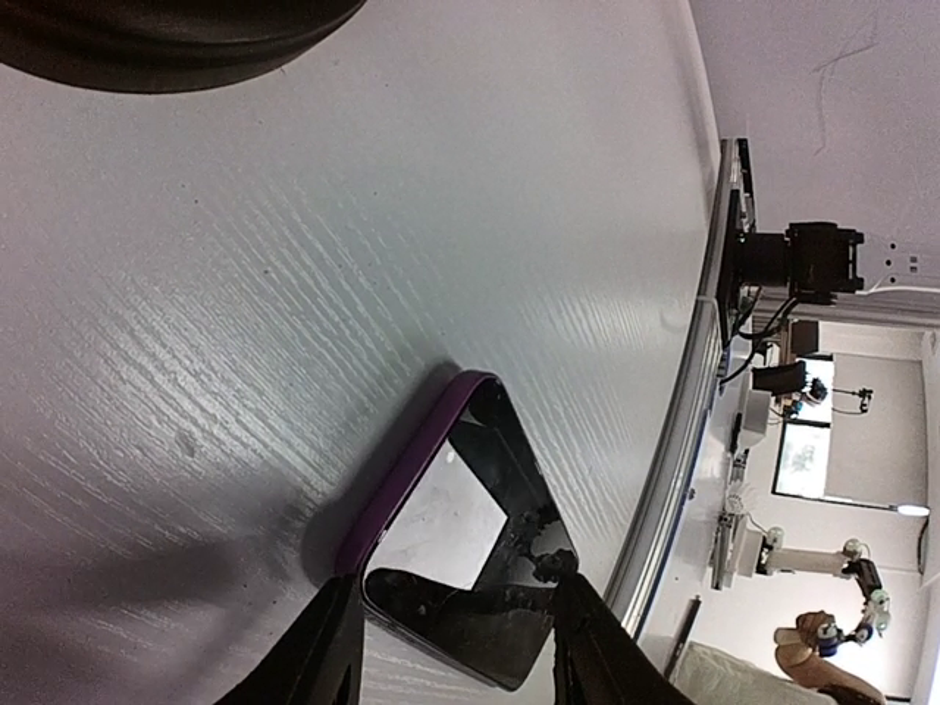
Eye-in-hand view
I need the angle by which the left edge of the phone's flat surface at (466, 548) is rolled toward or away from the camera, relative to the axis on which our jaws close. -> Toward by 52°
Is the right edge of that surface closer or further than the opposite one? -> Further
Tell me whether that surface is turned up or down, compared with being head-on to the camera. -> Down
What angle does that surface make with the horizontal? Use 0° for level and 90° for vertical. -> 2°
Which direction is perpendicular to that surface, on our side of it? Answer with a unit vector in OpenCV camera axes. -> x=0.80, y=0.11, z=-0.59
